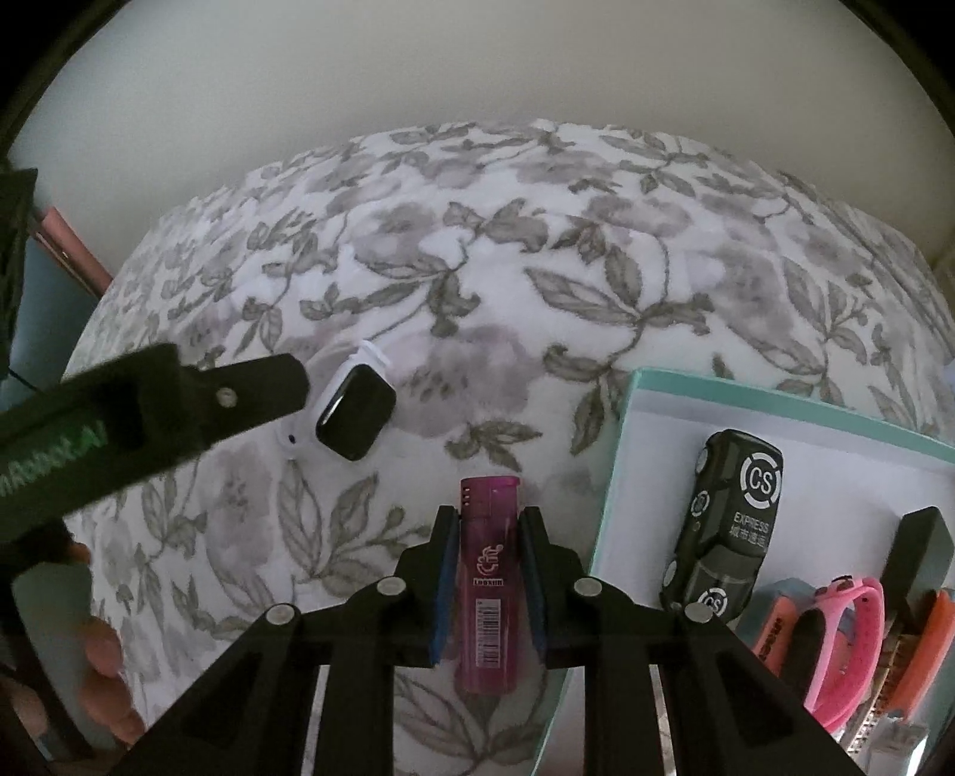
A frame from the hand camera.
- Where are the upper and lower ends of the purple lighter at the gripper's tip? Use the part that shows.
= (x=490, y=475) and (x=486, y=696)
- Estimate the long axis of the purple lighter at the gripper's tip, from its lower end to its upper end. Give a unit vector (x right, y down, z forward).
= [0.02, -0.95, 0.32]
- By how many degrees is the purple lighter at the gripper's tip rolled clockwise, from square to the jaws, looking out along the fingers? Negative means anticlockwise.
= 1
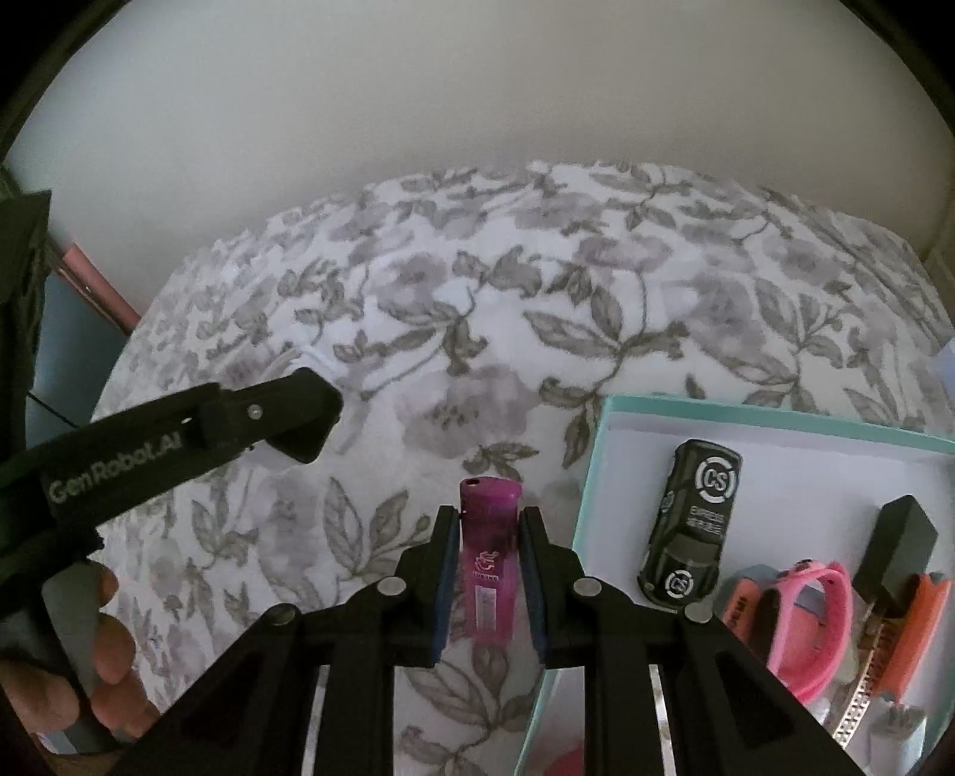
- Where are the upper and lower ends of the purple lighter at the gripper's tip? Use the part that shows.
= (x=488, y=477) and (x=490, y=645)
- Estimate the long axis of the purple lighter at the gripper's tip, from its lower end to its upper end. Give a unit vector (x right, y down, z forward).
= [-0.01, -0.99, 0.13]
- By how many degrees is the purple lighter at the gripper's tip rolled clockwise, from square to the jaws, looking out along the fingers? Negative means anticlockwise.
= -1
